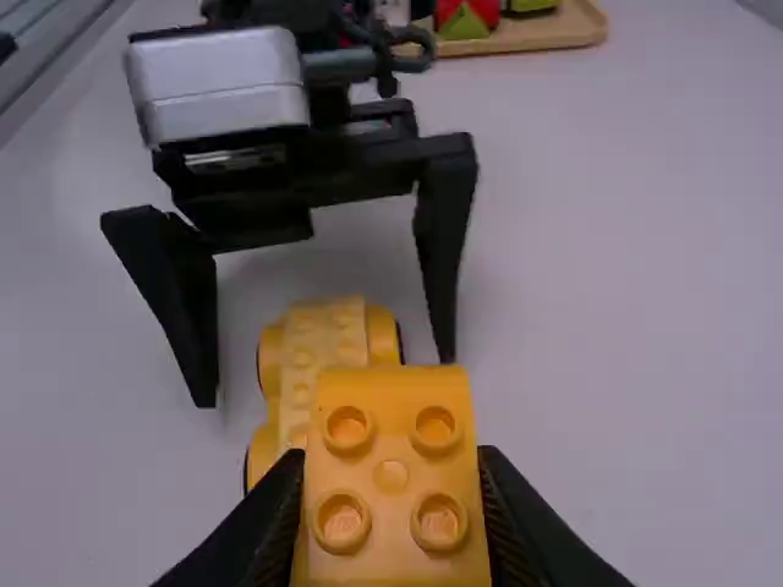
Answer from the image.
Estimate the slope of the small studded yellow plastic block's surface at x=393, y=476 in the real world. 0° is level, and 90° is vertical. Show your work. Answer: Normal (right, down, forward): [-0.05, -0.63, -0.78]
Up: [-0.06, -0.66, -0.74]
Result: 3 degrees.
